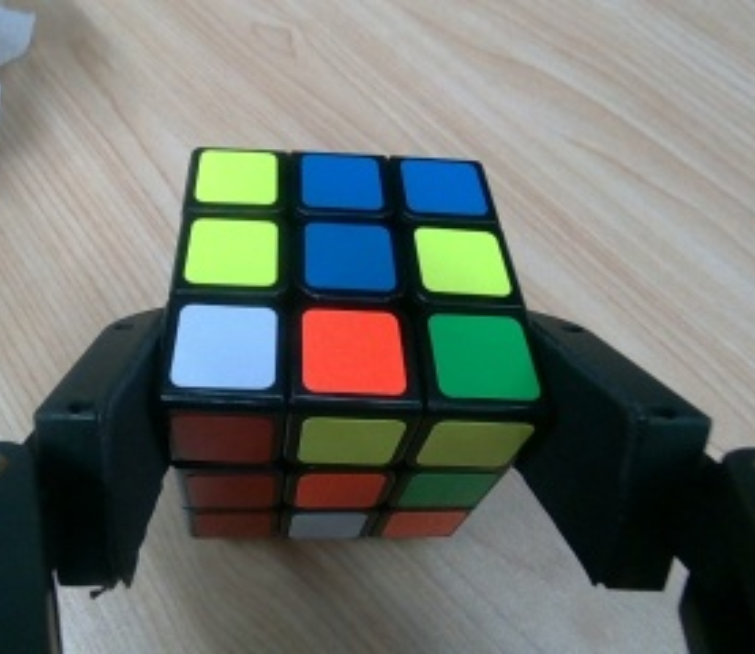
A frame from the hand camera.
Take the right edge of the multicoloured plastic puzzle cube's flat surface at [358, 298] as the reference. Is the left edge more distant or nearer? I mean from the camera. Nearer
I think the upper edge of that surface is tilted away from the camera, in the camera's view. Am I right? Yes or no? Yes
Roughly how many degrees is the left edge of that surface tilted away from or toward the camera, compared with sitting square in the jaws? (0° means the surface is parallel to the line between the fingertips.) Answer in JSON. {"direction": "toward", "degrees": 4}
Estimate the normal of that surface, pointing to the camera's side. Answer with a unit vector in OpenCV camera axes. x=0.21, y=-0.54, z=-0.82
